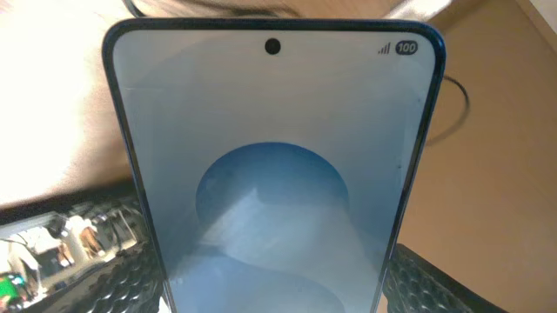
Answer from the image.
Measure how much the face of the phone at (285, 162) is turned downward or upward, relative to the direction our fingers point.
downward by 1°

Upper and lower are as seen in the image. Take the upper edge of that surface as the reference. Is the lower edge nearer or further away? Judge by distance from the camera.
further away

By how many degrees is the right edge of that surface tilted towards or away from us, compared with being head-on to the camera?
0°

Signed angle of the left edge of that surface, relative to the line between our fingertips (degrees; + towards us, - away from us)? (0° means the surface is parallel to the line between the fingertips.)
-1

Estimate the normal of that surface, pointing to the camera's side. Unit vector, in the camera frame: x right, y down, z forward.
x=-0.02, y=0.45, z=-0.89

